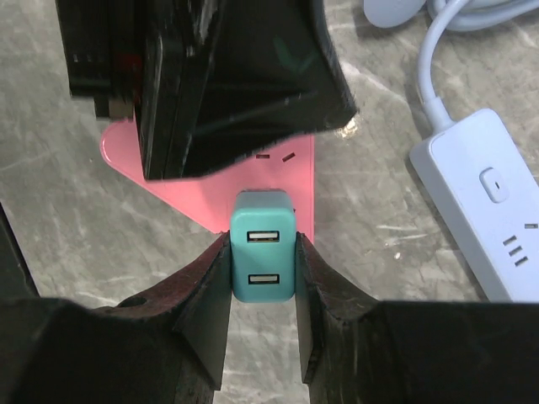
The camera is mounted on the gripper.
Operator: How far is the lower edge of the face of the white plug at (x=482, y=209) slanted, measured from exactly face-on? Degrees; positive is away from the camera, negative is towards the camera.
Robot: 2
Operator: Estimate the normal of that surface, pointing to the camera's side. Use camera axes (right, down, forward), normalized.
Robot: (-0.01, 0.01, -1.00)
